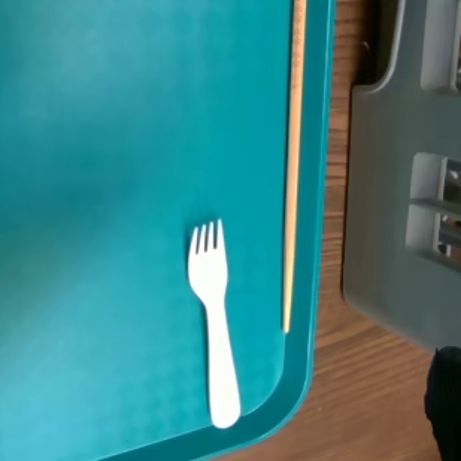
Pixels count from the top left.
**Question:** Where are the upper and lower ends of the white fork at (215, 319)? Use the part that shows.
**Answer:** (202, 221) and (230, 427)

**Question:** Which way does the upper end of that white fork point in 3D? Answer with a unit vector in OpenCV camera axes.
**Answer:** (-0.10, -0.91, -0.39)

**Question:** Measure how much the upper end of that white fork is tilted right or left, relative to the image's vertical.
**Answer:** Left by 8°.

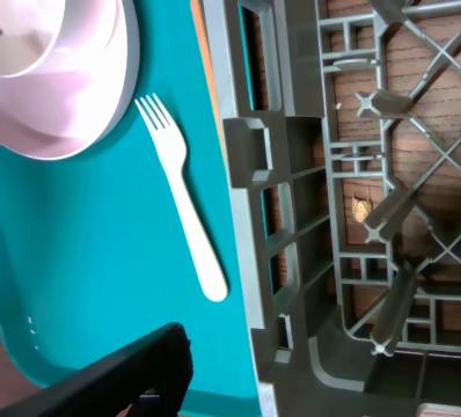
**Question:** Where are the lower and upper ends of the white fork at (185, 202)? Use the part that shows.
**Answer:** (217, 302) and (151, 94)

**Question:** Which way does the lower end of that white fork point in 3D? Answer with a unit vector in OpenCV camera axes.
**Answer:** (0.28, 0.96, 0.07)

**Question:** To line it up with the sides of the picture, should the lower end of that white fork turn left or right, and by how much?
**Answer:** Turn it left by 18°.

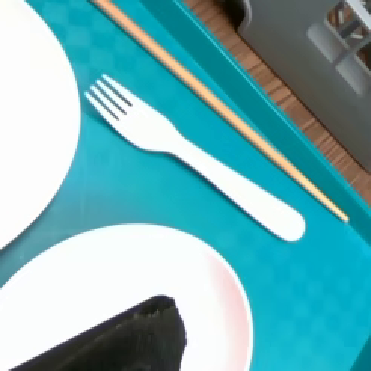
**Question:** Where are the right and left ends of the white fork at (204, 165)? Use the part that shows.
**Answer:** (303, 233) and (90, 87)

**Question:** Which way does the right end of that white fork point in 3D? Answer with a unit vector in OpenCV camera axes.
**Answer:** (0.81, 0.58, 0.10)

